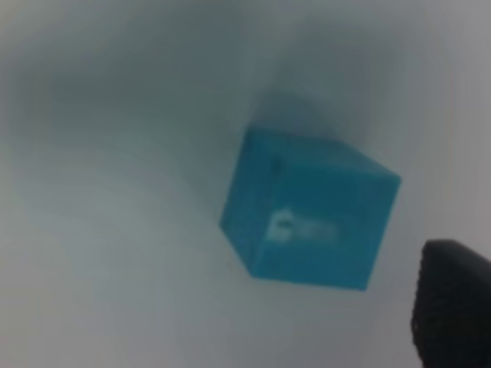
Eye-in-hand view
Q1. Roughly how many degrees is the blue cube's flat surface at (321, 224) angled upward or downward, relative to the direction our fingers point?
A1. 10° upward

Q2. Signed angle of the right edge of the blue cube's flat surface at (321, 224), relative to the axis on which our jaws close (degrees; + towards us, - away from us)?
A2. -5

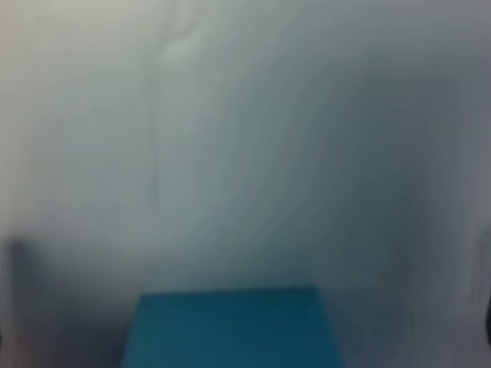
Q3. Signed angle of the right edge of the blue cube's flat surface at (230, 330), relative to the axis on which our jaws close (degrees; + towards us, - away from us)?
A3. 2

